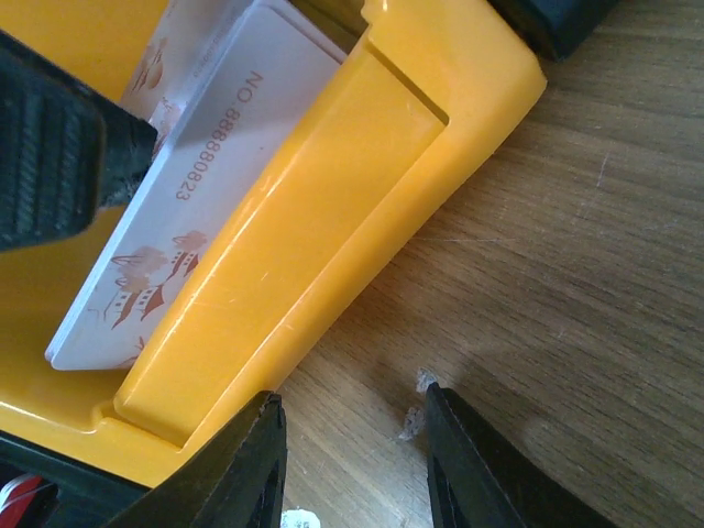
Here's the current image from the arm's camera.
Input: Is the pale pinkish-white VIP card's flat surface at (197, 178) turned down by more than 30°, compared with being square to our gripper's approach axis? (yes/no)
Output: no
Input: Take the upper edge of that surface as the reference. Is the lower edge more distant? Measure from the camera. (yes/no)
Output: yes
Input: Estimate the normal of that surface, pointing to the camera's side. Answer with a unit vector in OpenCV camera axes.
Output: x=0.39, y=0.58, z=-0.71
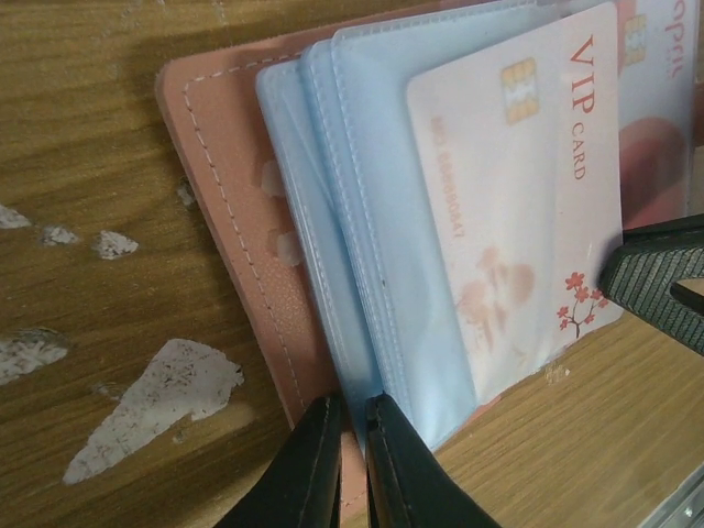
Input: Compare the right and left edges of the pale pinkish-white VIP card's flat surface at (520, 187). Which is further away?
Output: right
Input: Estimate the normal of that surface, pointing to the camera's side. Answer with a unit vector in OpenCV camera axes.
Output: x=0.47, y=0.27, z=-0.84
